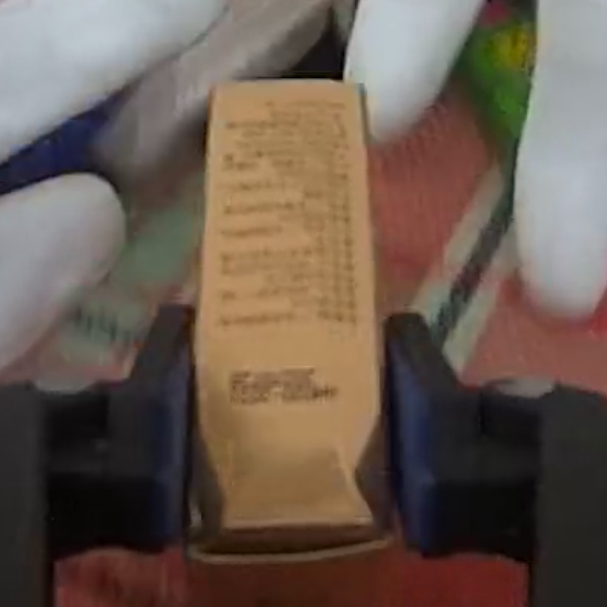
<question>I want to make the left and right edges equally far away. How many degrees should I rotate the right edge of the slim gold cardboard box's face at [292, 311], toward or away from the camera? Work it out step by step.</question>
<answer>Normal (right, down, forward): [-0.04, -0.62, -0.78]
Result: Turn it away from the camera by 4°.</answer>
